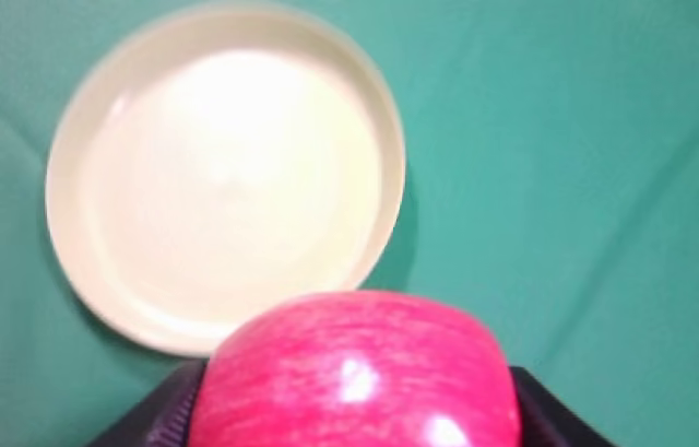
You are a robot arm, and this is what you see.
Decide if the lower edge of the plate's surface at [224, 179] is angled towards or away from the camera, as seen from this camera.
Towards the camera

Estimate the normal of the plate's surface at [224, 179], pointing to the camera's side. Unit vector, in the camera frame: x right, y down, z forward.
(-0.01, -0.33, -0.95)

